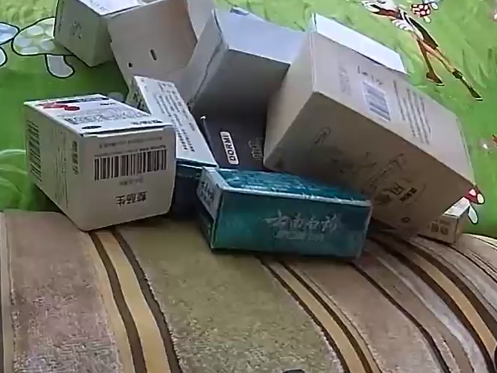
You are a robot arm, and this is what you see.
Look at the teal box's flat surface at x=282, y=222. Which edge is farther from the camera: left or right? right
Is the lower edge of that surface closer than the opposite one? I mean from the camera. no
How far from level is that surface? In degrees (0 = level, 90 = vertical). 48°
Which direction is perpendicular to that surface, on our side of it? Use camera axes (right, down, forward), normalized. x=0.34, y=0.19, z=-0.92
